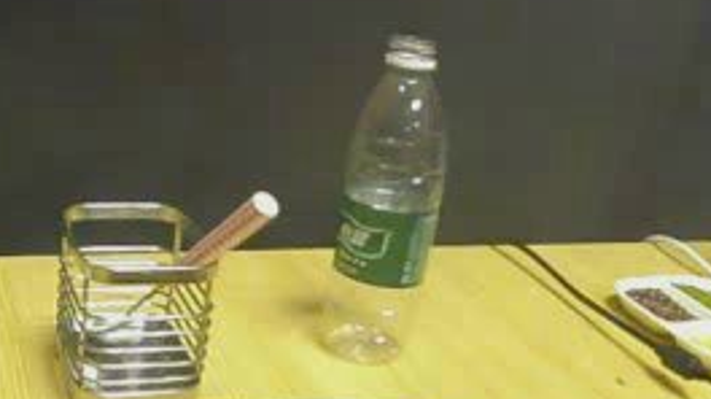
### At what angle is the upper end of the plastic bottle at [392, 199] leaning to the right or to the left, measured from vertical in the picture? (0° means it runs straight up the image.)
Right by 11°.

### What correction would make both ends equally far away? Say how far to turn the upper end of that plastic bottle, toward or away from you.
Turn it away from me by 8°.

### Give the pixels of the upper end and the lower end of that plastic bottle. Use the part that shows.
[417, 37] and [355, 360]

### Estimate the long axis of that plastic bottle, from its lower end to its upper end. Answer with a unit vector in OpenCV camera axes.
[0.17, -0.98, -0.14]

